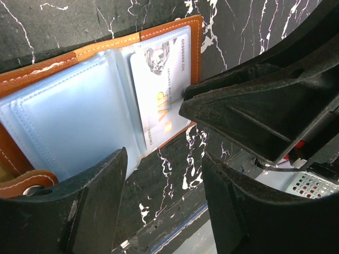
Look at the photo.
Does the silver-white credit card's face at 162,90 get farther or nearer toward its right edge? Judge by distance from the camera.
farther

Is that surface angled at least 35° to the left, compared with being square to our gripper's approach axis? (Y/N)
N

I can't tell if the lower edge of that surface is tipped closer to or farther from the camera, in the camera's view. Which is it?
farther from the camera

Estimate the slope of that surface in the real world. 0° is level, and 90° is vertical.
3°

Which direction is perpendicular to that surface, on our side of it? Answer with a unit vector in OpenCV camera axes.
x=0.68, y=0.40, z=-0.61

